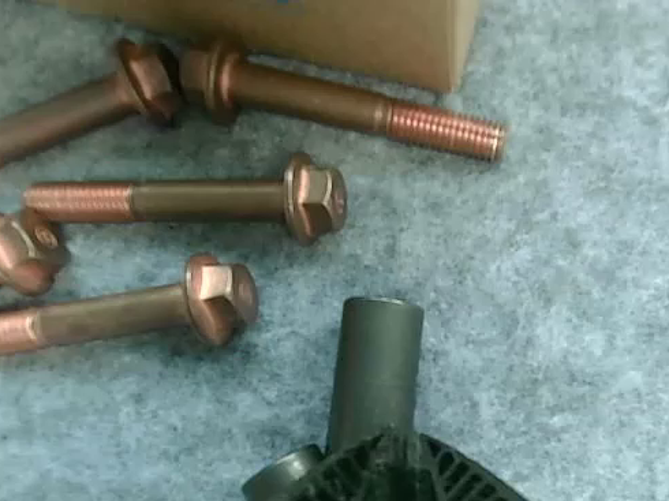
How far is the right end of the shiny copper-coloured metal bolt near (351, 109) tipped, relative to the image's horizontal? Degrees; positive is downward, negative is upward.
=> 13
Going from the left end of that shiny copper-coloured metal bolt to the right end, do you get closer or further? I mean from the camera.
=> Closer.
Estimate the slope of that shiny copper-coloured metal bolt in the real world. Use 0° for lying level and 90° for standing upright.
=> 3°.
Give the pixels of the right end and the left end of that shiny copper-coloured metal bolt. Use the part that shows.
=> (504, 144) and (180, 69)
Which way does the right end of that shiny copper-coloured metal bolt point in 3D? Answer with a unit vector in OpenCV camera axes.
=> [0.95, 0.21, -0.21]
